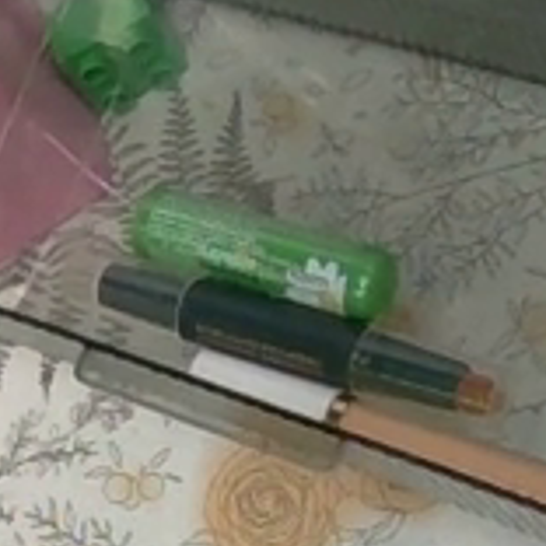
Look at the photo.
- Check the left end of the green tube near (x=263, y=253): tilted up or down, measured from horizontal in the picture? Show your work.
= Ends: left (x=131, y=214); right (x=394, y=293)
Result: up
